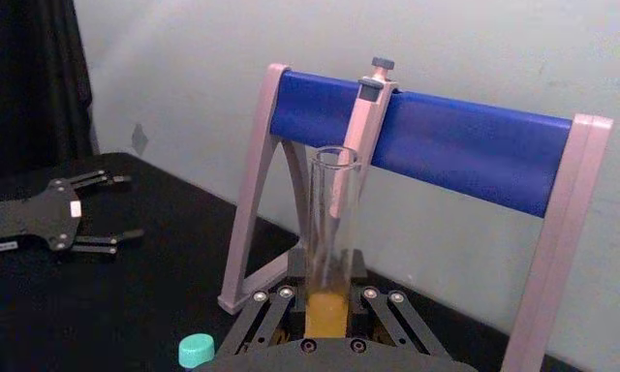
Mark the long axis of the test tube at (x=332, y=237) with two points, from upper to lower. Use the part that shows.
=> (x=338, y=146) and (x=325, y=338)
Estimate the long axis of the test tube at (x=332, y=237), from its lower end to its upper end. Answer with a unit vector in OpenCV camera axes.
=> (0.04, -0.90, -0.44)
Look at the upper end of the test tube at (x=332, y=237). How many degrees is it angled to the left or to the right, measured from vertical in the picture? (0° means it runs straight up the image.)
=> 4° right
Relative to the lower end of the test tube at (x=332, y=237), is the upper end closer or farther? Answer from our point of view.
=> closer
